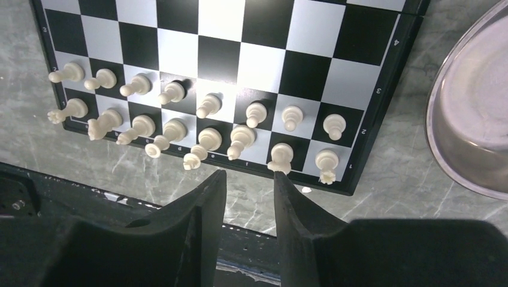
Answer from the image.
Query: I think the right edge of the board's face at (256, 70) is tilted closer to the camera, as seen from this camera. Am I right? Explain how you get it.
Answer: Normal (right, down, forward): [-0.21, 0.46, -0.86]
Result: Yes
